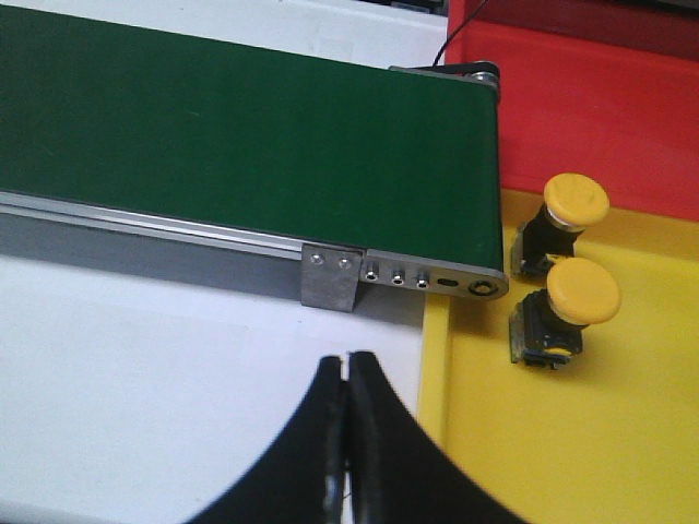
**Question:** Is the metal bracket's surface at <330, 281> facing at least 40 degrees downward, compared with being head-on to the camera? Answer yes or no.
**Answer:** Yes

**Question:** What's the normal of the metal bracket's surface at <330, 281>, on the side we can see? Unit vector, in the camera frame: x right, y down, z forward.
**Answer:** (-0.12, 0.84, -0.53)

